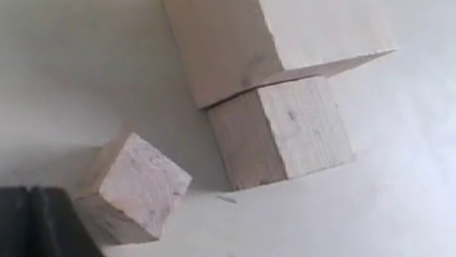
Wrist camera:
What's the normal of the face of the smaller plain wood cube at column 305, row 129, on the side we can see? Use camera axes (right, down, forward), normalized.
[0.55, -0.23, -0.80]
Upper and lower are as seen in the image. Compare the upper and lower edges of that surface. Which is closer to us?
the lower edge
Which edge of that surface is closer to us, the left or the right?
the left edge
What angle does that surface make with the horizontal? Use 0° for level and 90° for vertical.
0 degrees
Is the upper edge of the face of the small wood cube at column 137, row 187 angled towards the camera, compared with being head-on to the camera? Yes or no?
no
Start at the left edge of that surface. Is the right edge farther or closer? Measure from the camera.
farther
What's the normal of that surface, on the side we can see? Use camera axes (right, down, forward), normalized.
[0.55, -0.24, -0.80]
